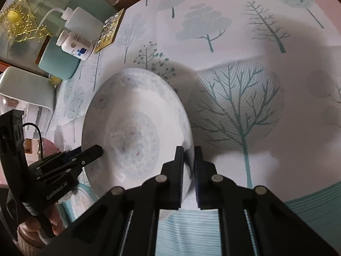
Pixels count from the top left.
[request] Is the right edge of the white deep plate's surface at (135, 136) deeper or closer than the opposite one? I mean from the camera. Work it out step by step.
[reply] Normal (right, down, forward): [-0.49, -0.04, -0.87]
Result: Closer.
